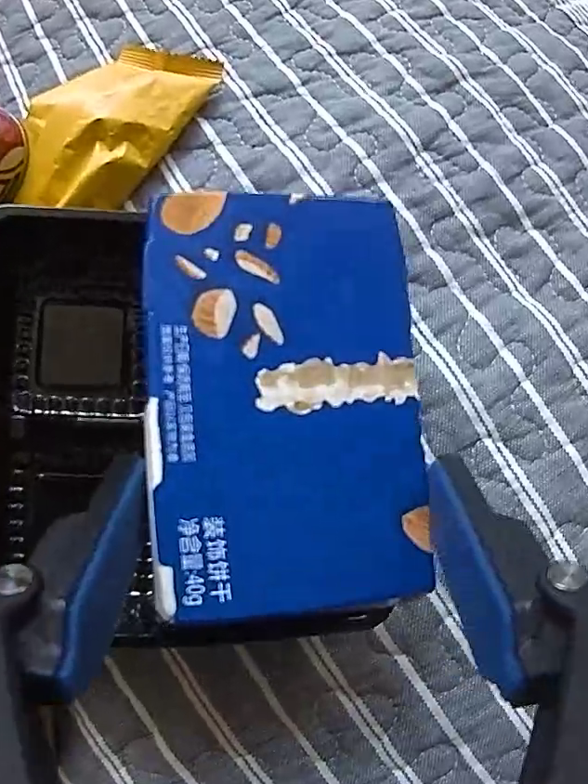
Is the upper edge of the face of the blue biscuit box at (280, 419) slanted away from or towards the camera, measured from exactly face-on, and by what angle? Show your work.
Normal (right, down, forward): [0.28, -0.18, -0.94]
Result: 8° away
